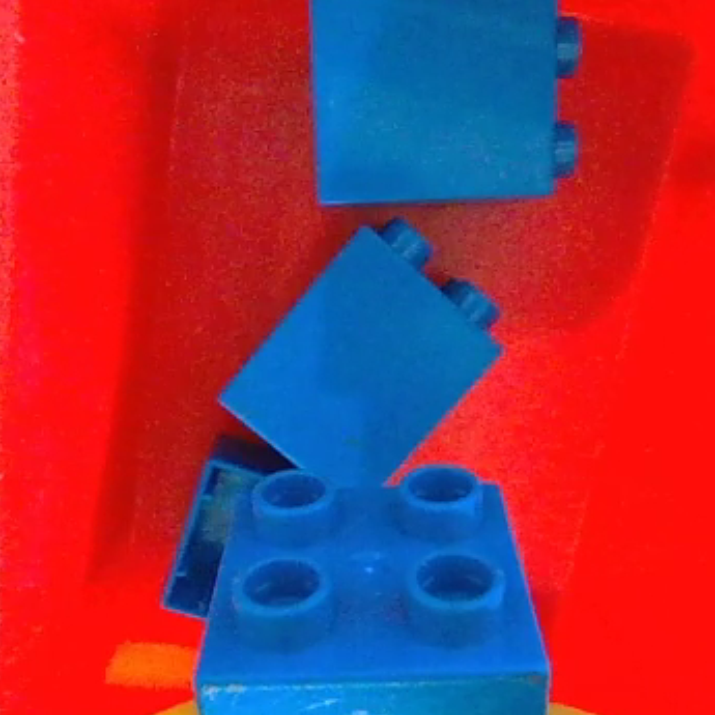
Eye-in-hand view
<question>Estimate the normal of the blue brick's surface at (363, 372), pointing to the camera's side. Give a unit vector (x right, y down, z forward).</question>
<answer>(0.02, 0.13, -0.99)</answer>
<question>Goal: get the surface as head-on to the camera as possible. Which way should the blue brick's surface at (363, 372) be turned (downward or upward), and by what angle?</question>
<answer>Turn it 9° up.</answer>
